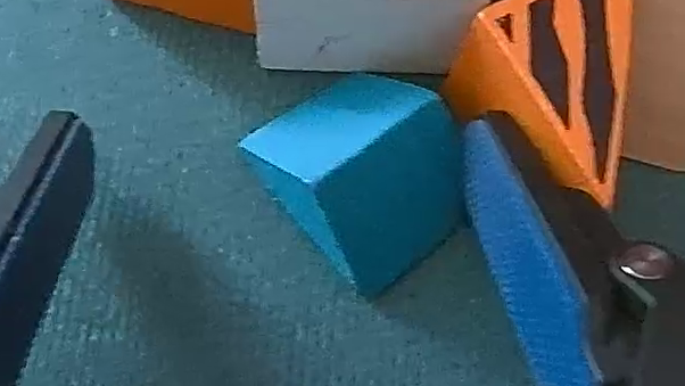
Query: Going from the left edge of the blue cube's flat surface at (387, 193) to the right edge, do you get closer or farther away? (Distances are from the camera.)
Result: farther away
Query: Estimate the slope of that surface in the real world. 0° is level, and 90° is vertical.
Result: 46°
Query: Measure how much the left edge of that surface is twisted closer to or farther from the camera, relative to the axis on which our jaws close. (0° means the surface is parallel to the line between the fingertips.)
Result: 26° closer
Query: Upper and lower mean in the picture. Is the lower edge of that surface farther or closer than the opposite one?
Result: farther
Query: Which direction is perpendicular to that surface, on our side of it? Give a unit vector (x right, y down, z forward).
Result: x=0.52, y=0.32, z=-0.79
